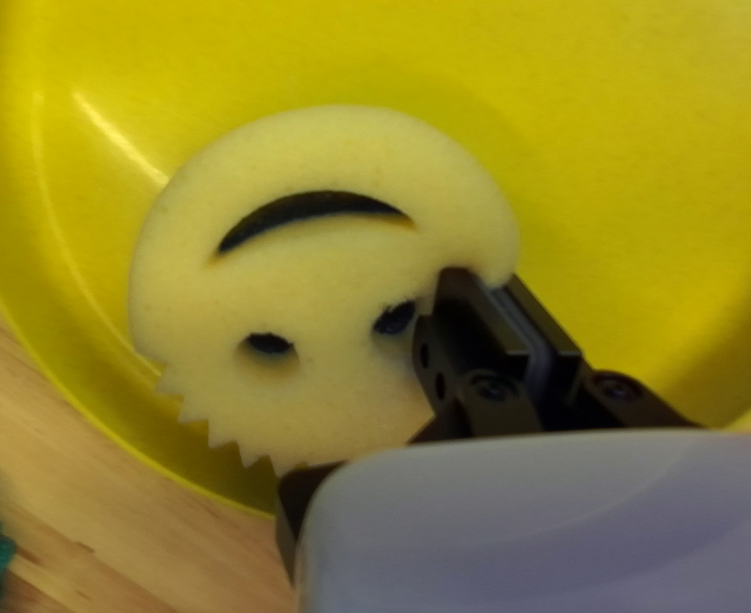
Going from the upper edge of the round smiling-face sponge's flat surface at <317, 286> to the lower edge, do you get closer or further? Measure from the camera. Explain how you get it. Normal (right, down, forward): (0.11, 0.44, -0.89)
Result: Further
